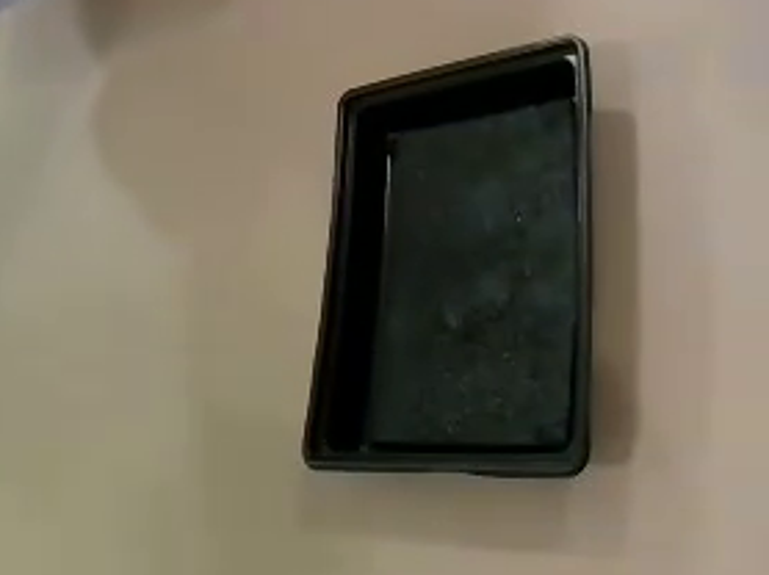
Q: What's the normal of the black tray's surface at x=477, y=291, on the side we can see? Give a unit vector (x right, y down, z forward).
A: (-0.53, -0.34, -0.77)
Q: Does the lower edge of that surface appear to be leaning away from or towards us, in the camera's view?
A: towards
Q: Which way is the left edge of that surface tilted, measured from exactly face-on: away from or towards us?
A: away
